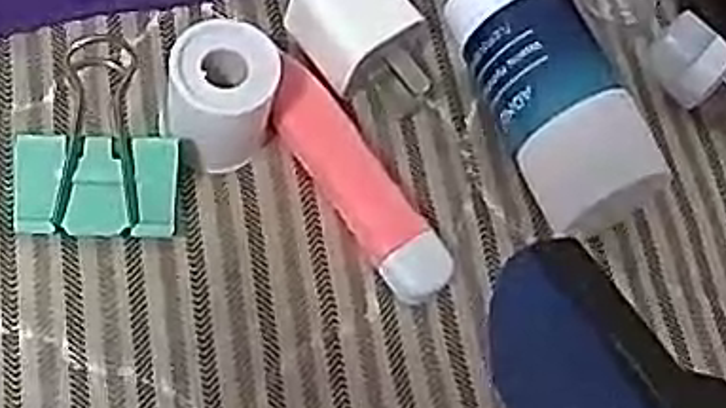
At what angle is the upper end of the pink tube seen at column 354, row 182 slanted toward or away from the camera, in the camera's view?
16° away
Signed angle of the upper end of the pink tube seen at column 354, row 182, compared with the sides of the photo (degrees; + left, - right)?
36
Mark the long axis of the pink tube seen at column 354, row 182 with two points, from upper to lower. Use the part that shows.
column 271, row 68 and column 435, row 296
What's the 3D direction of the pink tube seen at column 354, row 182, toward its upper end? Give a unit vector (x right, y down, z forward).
[-0.57, -0.78, 0.25]
